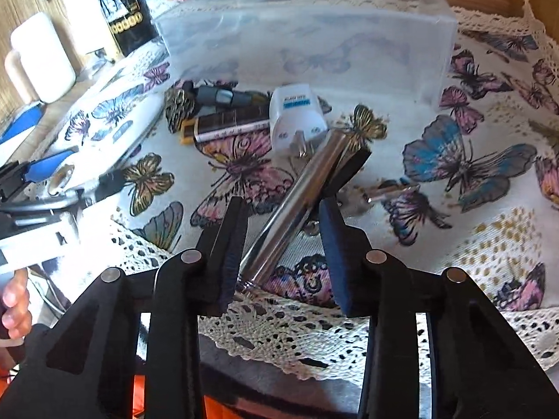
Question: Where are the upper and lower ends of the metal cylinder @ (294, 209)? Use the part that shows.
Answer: (341, 131) and (244, 284)

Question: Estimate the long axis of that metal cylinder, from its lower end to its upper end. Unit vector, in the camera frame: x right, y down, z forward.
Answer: x=0.53, y=-0.80, z=0.28

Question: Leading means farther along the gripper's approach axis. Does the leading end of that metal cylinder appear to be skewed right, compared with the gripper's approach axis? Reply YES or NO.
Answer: YES

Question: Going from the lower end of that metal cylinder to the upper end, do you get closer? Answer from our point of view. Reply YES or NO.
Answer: NO

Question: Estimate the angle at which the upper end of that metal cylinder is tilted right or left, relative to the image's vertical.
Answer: 33° right

